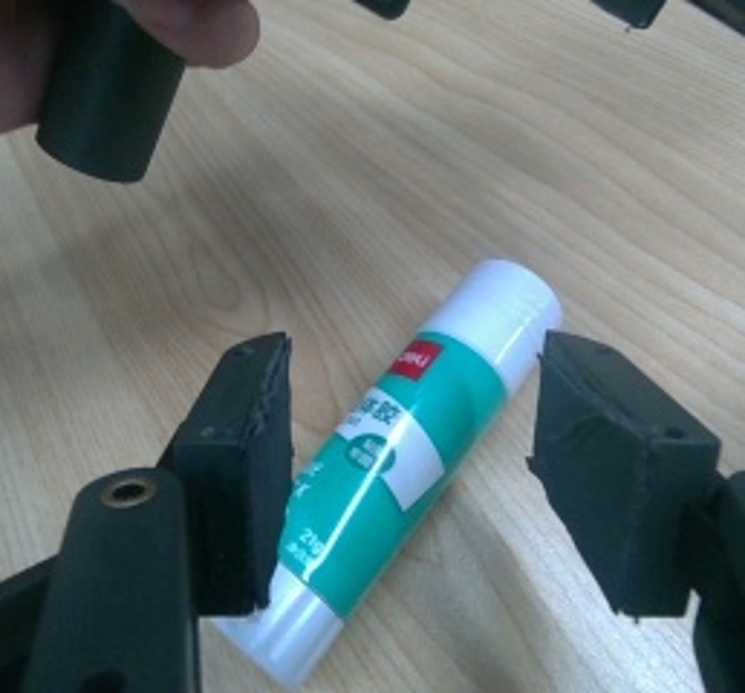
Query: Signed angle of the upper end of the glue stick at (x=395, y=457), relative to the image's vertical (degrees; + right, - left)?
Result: 34
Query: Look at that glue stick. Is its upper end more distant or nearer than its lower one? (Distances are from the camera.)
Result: more distant
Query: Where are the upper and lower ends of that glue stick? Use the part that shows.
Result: (x=524, y=267) and (x=254, y=663)
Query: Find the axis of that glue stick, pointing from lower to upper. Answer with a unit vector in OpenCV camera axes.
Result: (0.56, -0.75, 0.36)
